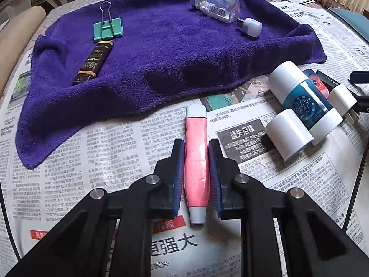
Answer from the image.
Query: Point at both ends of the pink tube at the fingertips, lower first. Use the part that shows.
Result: [197, 225] and [195, 104]
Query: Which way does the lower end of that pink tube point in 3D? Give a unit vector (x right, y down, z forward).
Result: [-0.02, 0.92, -0.39]
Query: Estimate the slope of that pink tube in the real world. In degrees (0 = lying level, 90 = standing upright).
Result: 3 deg.
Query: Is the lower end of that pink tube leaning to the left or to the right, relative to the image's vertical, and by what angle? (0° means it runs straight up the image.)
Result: 1 deg right.
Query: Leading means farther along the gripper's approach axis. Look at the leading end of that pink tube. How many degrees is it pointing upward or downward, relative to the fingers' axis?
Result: 39 deg up.
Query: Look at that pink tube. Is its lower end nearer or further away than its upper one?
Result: Nearer.
